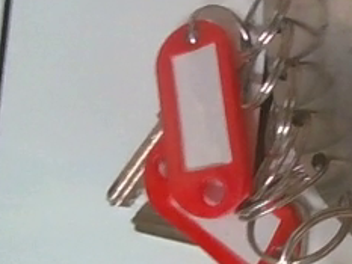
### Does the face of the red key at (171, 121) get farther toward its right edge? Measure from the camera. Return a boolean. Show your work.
Normal (right, down, forward): [-0.62, -0.07, -0.78]
Result: False

